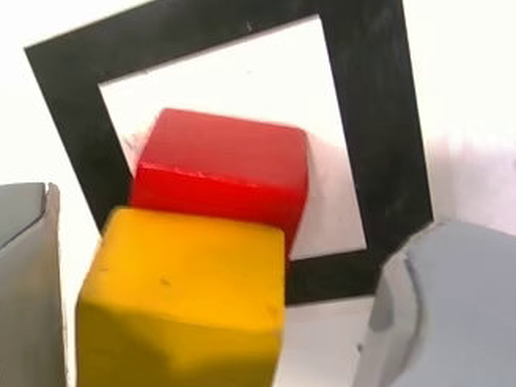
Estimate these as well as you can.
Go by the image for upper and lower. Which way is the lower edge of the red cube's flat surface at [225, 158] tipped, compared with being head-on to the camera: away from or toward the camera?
toward the camera
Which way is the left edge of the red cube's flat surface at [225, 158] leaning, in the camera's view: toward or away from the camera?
toward the camera
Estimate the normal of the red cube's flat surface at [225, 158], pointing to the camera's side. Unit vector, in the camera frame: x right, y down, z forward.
[0.20, -0.87, -0.46]
